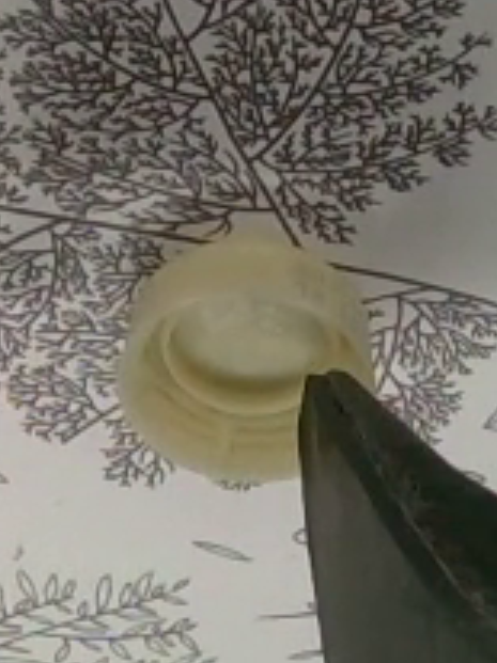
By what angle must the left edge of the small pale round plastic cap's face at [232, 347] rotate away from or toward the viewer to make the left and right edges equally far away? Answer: turn it 6° toward the viewer
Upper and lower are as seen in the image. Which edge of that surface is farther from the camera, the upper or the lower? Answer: lower
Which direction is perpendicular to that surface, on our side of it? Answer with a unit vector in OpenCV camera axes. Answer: (-0.07, 0.62, -0.78)
